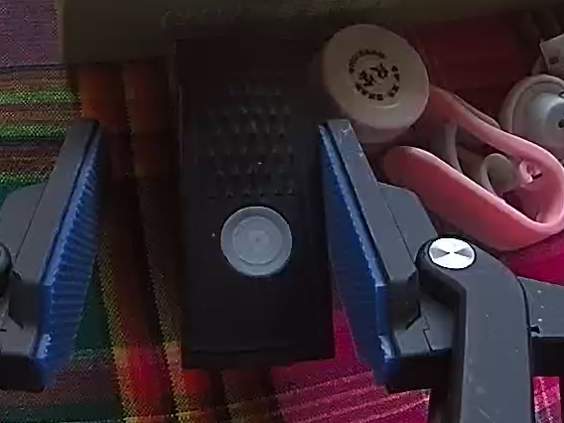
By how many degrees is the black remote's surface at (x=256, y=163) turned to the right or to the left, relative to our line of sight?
to the right by 7 degrees

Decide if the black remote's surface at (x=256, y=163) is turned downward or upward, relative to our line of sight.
upward

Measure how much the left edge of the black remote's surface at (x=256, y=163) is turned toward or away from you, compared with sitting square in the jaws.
toward me by 2 degrees

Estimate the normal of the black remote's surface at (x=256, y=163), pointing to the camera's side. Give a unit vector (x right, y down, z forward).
x=0.15, y=-0.26, z=-0.95

